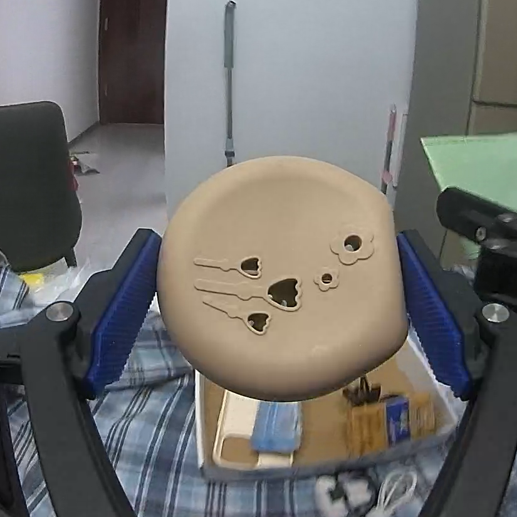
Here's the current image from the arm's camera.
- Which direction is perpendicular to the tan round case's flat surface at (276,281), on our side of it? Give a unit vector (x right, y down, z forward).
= [-0.03, -0.34, -0.94]
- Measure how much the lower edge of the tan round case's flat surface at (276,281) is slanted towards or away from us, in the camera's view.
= towards by 17 deg
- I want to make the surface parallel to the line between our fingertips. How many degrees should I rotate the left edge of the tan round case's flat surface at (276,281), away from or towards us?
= 0 deg
